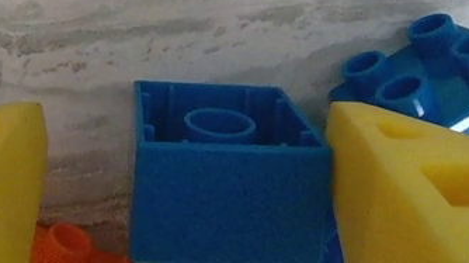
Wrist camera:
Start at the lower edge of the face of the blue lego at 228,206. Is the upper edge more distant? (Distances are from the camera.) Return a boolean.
False
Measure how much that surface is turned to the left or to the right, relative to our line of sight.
11° to the right
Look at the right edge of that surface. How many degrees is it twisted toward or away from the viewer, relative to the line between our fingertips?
6° away from the viewer
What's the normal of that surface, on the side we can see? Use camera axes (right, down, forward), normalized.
(0.19, 0.33, -0.92)
